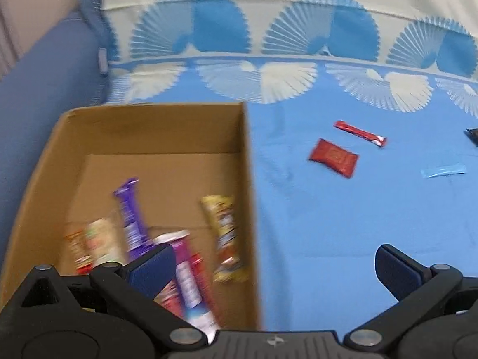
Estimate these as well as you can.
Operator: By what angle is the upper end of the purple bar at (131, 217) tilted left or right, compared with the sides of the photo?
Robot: 15 degrees left
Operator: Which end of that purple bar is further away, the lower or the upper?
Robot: upper
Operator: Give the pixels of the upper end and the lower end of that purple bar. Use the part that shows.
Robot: (122, 179) and (142, 256)
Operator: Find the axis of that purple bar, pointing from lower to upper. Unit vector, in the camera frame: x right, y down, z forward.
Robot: [-0.36, -0.85, 0.38]
